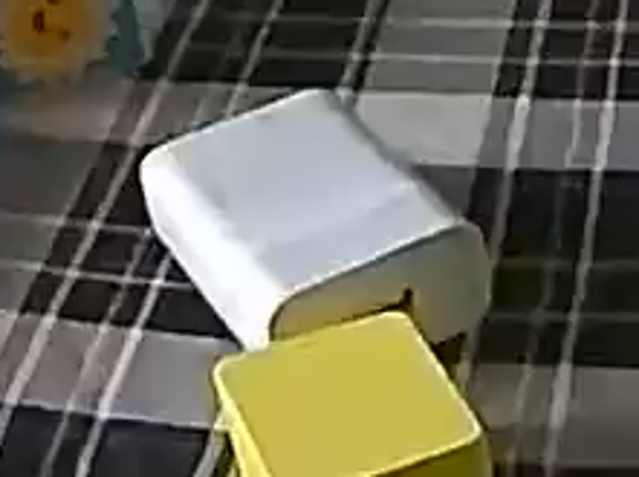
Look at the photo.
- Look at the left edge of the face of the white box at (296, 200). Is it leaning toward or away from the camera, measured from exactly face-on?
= Away.
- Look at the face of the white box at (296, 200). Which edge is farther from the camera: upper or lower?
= Upper.
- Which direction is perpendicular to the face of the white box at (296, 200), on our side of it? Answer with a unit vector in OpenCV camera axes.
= (-0.16, -0.76, -0.63)
